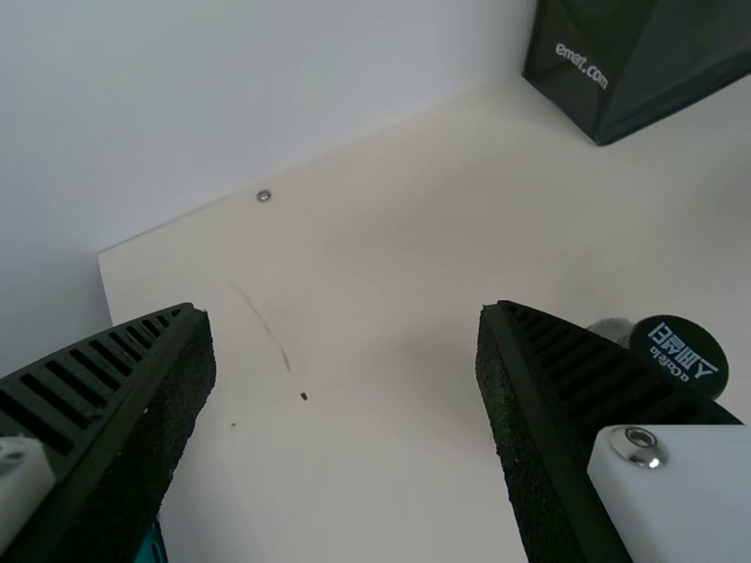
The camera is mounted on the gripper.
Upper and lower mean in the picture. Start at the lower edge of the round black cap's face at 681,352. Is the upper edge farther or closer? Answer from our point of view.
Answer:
farther
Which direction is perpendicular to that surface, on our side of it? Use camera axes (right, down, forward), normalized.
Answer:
[-0.08, -0.45, -0.89]
